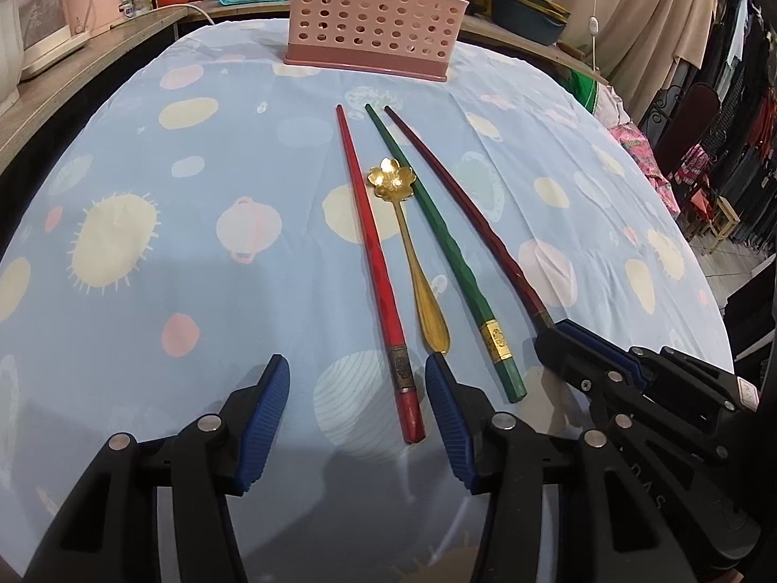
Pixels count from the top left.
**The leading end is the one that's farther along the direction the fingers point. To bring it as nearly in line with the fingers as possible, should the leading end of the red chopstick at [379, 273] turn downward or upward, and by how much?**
Turn it 42 degrees downward.

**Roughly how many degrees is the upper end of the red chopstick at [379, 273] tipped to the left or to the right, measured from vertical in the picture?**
13 degrees to the left.

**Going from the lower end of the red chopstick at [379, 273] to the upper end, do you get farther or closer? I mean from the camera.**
Farther.

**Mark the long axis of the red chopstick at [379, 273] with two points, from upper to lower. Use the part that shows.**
[338, 105] and [415, 442]

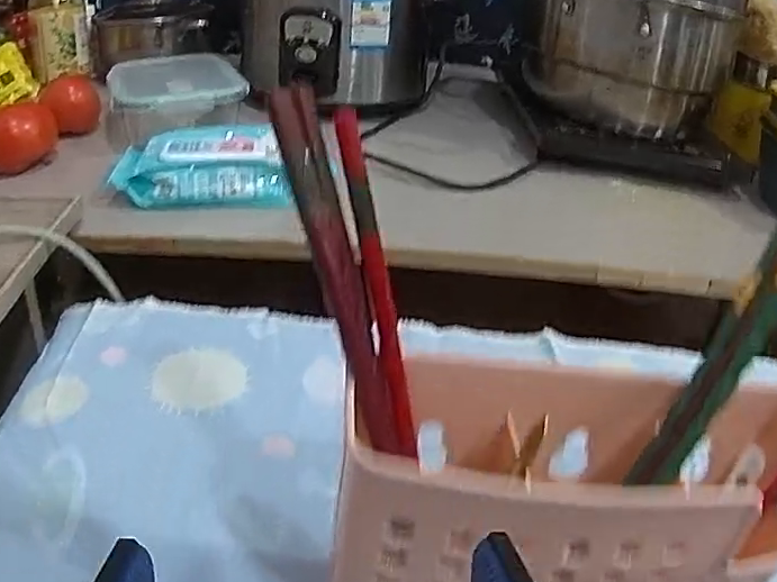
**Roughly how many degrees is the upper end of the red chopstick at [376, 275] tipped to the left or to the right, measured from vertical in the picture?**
11 degrees to the left.

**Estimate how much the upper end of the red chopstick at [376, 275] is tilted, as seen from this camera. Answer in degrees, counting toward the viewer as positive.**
8

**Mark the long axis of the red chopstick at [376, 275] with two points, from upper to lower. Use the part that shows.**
[341, 106] and [407, 445]

